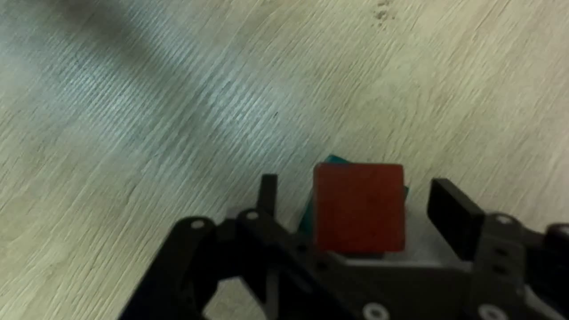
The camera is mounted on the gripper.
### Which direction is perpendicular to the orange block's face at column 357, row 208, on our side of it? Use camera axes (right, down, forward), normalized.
(-0.04, -0.16, -0.99)

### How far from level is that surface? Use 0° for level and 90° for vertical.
2°

